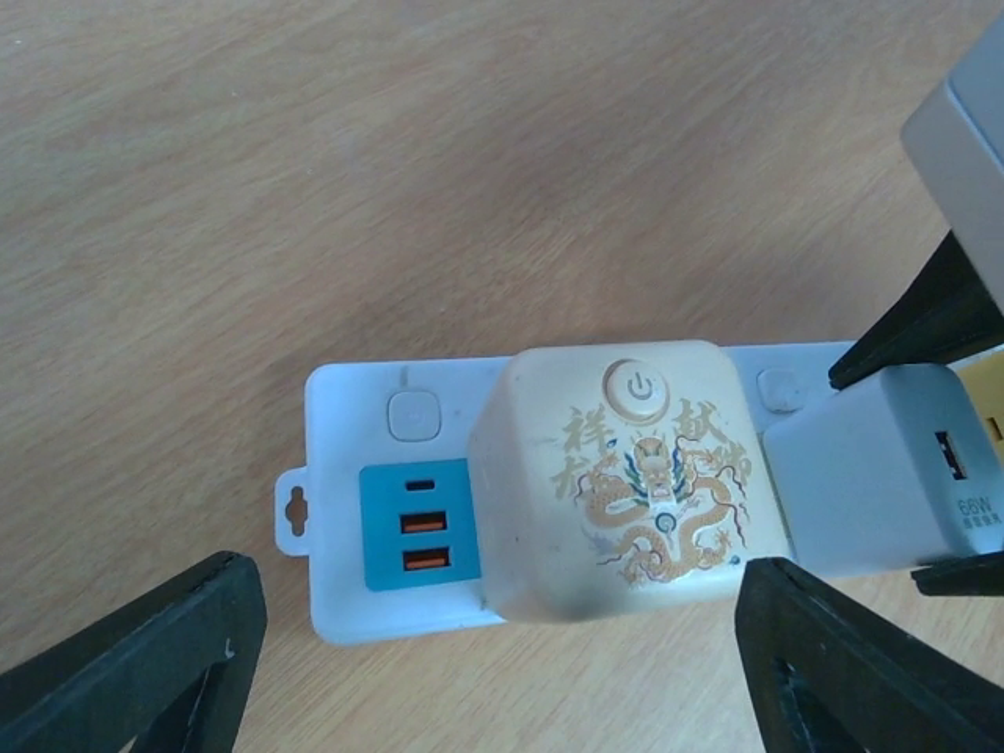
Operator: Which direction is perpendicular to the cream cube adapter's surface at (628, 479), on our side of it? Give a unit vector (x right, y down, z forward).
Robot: x=0.20, y=-0.36, z=-0.91
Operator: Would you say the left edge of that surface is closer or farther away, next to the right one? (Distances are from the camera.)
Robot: closer
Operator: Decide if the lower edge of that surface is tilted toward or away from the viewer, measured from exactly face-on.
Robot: toward
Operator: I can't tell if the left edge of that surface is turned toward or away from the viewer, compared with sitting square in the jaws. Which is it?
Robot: toward
